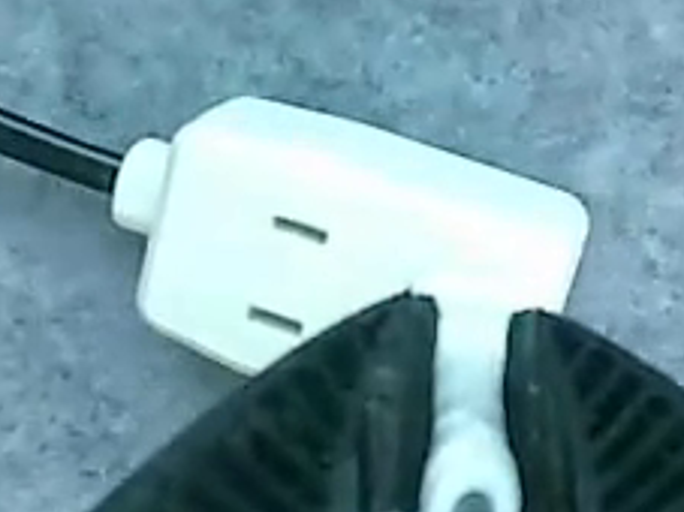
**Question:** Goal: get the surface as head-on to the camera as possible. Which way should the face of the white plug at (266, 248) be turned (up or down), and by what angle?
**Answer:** turn it up by 14°

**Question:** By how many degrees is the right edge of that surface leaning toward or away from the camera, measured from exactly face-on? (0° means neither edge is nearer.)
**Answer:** toward by 27°

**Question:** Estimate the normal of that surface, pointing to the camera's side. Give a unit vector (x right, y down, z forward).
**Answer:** [-0.39, 0.22, -0.89]

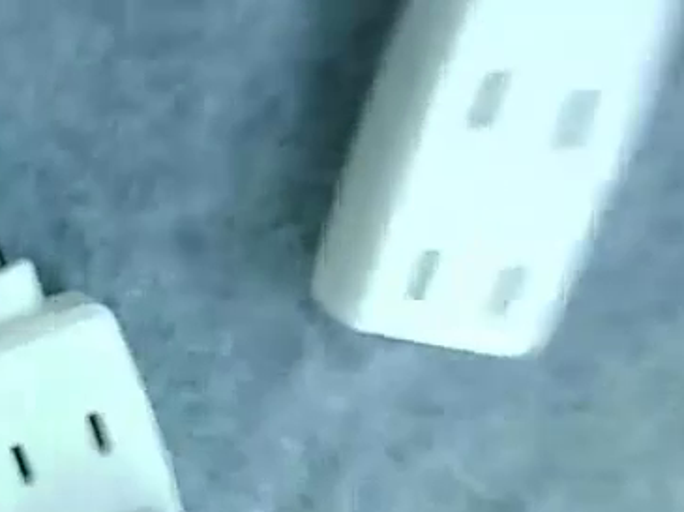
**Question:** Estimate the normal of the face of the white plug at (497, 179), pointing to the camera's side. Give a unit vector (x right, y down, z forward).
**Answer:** [0.29, 0.19, -0.94]

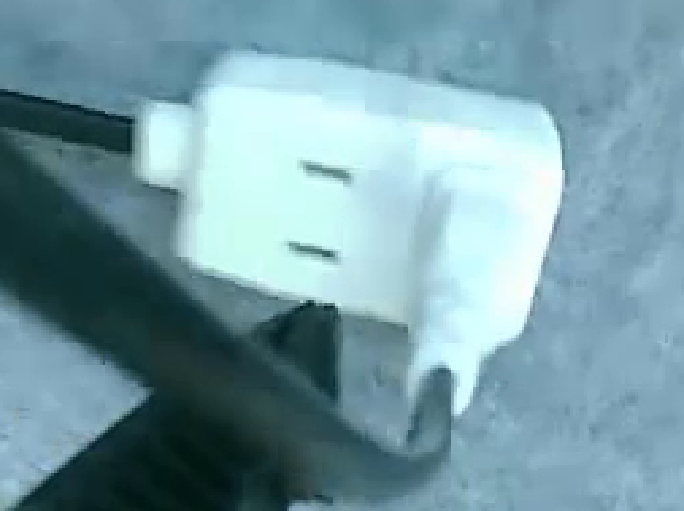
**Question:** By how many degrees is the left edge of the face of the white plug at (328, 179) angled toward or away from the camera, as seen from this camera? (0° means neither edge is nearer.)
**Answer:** away by 12°

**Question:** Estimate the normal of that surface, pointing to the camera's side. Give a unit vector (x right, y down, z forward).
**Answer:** [-0.18, 0.44, -0.88]

